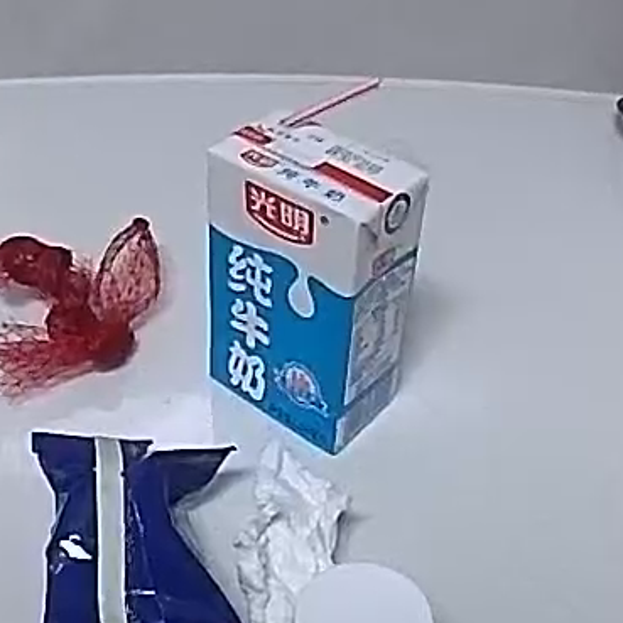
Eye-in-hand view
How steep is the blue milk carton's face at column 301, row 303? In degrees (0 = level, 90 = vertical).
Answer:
88 deg
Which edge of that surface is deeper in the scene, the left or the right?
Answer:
the left edge
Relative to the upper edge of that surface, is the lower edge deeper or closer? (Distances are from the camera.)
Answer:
deeper
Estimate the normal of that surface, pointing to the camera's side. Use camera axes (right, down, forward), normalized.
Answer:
[-0.63, 0.46, -0.62]
